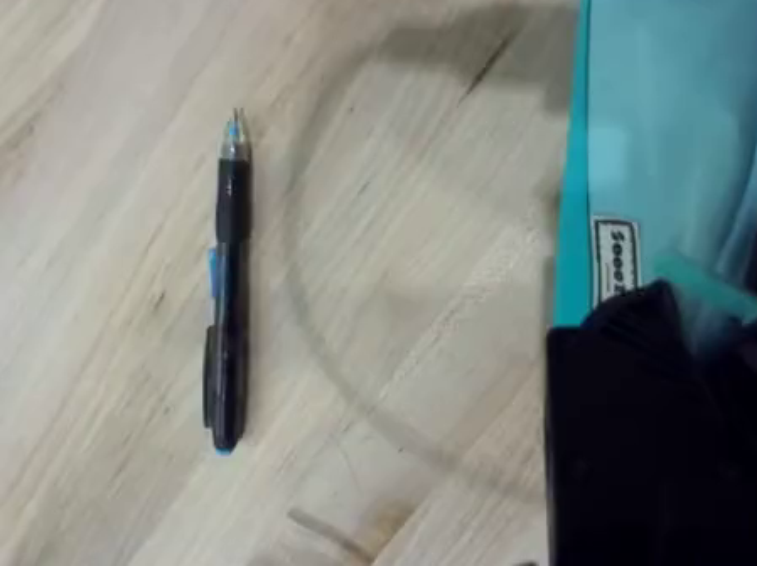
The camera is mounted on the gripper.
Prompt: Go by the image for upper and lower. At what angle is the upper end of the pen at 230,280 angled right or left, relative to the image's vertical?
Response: 2 degrees right

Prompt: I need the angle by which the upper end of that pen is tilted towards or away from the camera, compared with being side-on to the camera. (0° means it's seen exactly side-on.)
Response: 14 degrees towards the camera

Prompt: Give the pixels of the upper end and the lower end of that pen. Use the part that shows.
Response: 237,109 and 222,454

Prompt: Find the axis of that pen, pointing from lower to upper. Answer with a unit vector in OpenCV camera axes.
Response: x=0.08, y=-0.97, z=-0.22

